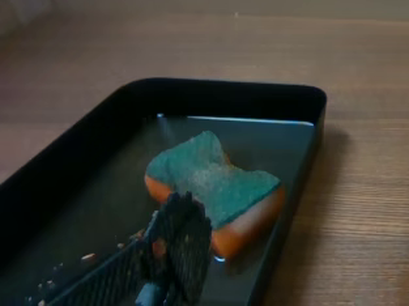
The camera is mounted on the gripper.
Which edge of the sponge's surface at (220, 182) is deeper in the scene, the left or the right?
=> left
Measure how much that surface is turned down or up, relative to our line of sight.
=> 42° up
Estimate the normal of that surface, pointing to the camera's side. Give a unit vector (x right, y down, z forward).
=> [-0.23, -0.70, -0.67]
